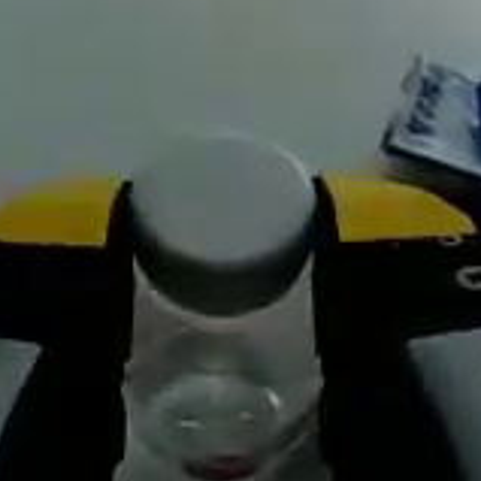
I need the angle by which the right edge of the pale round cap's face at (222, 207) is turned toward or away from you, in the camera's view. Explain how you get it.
Normal (right, down, forward): [-0.03, -0.38, -0.93]
Result: toward by 3°
